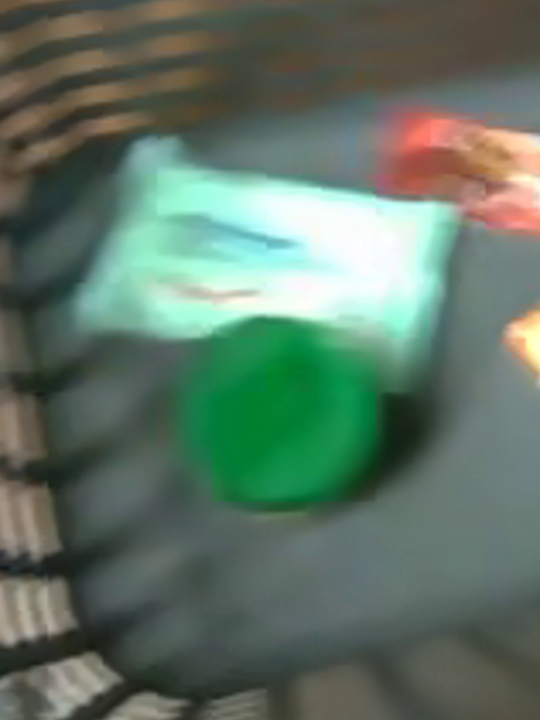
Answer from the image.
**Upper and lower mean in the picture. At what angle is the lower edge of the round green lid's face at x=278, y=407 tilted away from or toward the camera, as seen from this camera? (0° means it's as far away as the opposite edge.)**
13° toward

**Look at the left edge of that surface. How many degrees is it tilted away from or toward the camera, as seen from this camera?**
2° away

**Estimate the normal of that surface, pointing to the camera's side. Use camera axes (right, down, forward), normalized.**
x=-0.03, y=-0.26, z=-0.97

